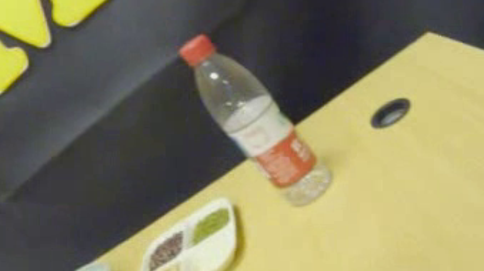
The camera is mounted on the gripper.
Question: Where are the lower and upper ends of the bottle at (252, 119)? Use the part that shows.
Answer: (318, 196) and (188, 41)

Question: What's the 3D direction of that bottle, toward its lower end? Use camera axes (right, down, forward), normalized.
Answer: x=0.58, y=0.77, z=0.26

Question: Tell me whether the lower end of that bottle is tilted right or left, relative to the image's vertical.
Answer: right

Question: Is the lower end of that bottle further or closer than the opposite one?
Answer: further

